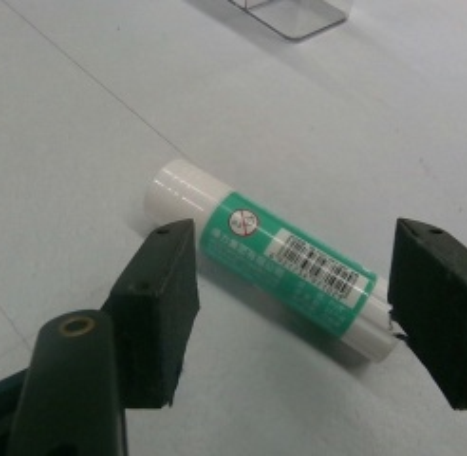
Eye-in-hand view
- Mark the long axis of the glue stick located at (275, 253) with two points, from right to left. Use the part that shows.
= (399, 337) and (157, 173)
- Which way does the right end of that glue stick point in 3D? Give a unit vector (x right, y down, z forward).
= (0.80, 0.54, -0.27)
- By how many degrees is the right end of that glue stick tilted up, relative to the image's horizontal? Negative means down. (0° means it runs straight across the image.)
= -34
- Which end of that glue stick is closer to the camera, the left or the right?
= Right.
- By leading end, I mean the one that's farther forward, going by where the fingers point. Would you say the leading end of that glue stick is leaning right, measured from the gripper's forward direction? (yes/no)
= No.
